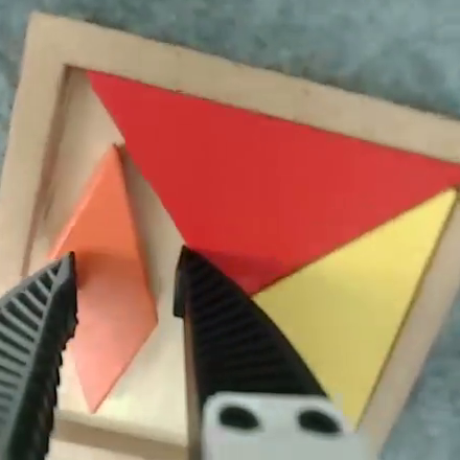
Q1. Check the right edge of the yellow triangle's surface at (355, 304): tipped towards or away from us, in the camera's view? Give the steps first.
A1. Normal (right, down, forward): (0.22, 0.30, -0.93)
Result: away from us

